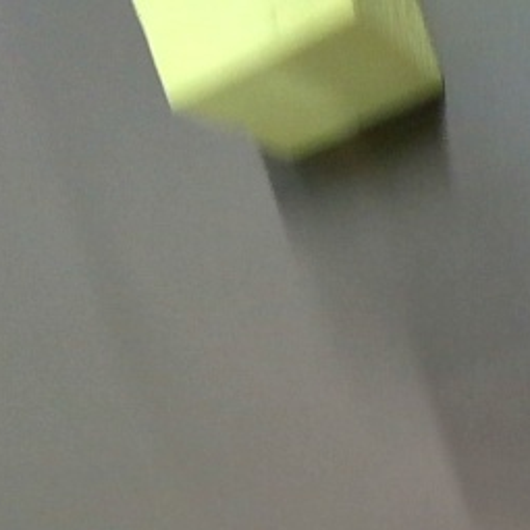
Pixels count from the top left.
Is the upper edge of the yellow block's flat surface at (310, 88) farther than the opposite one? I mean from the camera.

no

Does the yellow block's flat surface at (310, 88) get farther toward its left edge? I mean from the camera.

no

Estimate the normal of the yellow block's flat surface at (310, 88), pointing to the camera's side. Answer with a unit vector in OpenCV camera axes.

(0.26, 0.92, -0.30)

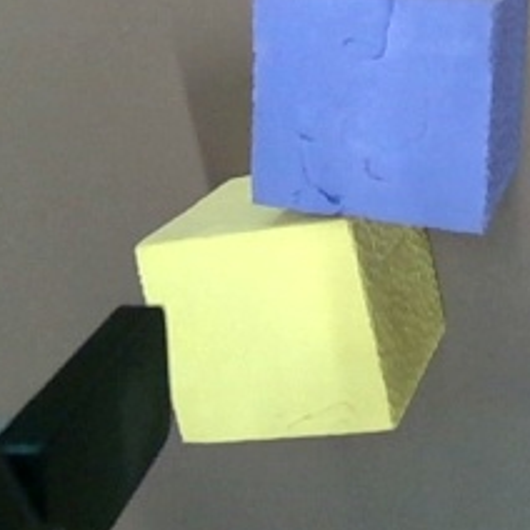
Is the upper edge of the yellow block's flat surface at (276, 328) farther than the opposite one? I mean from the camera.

no

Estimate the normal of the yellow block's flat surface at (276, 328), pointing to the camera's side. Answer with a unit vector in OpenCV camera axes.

(-0.38, 0.38, -0.84)

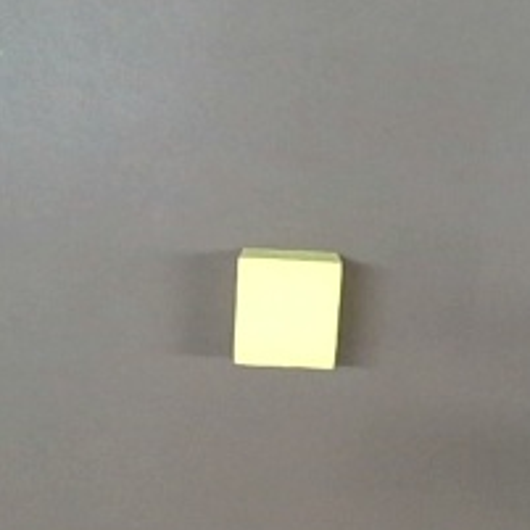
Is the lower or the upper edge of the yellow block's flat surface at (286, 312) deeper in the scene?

the lower edge

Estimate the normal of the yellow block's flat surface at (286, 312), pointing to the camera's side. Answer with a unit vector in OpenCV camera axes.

(-0.03, 0.10, -0.99)

